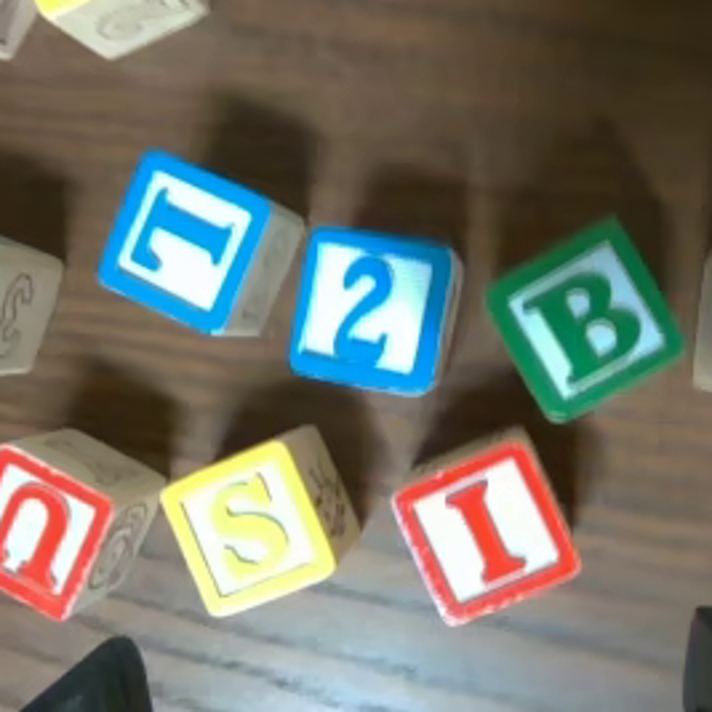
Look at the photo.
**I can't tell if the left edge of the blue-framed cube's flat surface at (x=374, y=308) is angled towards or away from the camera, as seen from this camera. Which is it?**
away

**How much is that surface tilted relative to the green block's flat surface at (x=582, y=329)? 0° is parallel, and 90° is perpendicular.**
2 degrees

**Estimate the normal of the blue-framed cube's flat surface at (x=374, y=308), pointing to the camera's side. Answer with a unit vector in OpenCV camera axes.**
[-0.19, 0.02, -0.98]

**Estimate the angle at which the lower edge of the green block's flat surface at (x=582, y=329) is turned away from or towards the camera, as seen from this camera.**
towards by 2 degrees

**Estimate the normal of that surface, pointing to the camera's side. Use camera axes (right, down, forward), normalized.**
[-0.22, -0.01, -0.98]

